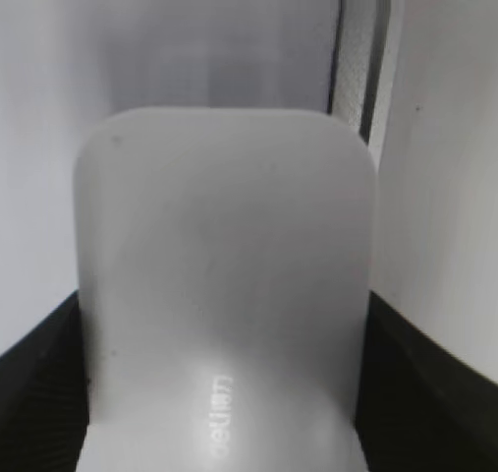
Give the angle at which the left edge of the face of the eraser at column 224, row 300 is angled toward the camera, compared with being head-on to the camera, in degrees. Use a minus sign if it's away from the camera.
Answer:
0
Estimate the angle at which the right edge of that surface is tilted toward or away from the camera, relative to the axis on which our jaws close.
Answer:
1 degree toward
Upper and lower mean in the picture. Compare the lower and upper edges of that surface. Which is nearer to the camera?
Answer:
Upper
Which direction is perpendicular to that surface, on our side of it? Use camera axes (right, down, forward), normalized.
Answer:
x=0.05, y=0.22, z=-0.97
